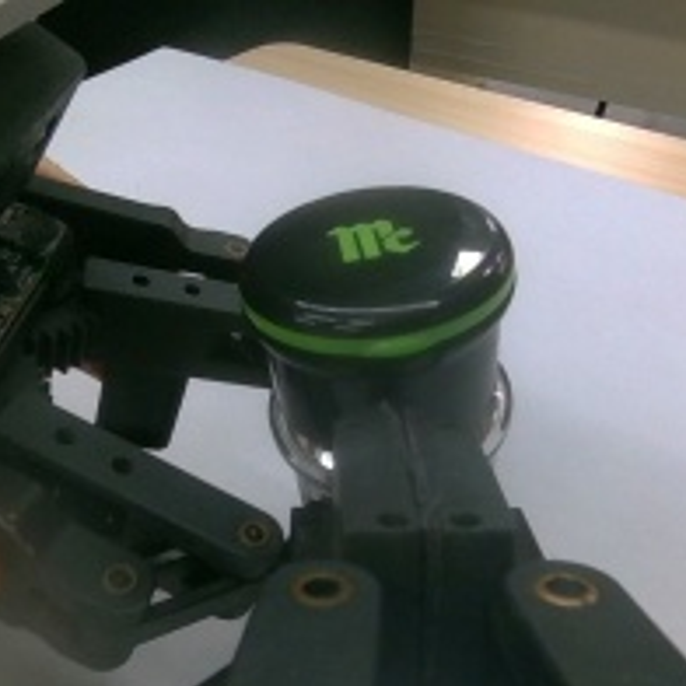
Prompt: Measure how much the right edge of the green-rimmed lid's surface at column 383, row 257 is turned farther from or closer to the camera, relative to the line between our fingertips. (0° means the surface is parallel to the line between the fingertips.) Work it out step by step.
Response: Normal (right, down, forward): x=-0.09, y=-0.73, z=-0.68
Line between the fingertips: x=1.00, y=0.01, z=0.03
Result: Closer by 7 deg.

